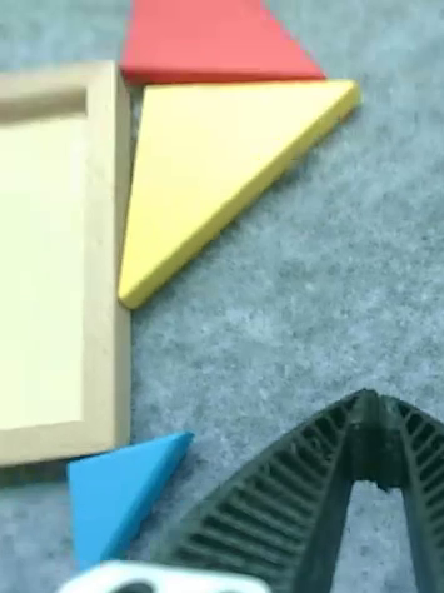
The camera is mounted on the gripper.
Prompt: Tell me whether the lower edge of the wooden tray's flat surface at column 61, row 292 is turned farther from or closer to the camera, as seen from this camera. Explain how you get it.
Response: Normal (right, down, forward): (-0.38, -0.22, -0.90)
Result: closer to the camera

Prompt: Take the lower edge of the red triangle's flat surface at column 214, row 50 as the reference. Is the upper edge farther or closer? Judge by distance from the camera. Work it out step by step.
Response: Normal (right, down, forward): (-0.36, -0.25, -0.90)
Result: farther

